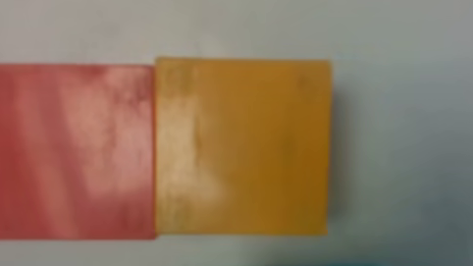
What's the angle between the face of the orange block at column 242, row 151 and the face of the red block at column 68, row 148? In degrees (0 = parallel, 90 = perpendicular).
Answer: 1 deg
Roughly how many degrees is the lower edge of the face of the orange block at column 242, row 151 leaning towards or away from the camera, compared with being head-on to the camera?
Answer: 1 deg towards the camera
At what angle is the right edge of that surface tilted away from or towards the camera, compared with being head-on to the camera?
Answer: 0 deg
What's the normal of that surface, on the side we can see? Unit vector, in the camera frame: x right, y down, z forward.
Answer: (-0.02, -0.05, -1.00)
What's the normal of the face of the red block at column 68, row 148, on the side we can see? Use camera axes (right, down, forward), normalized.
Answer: (-0.03, -0.04, -1.00)
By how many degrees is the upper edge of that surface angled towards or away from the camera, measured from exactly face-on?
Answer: 0 deg
